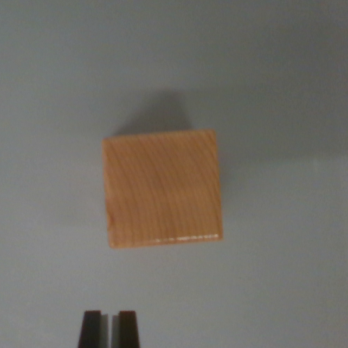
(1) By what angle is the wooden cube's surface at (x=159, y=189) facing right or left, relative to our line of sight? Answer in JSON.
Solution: {"direction": "right", "degrees": 6}
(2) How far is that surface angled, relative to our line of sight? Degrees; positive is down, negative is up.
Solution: 5
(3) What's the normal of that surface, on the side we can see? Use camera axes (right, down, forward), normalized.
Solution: (0.13, 0.05, -0.99)
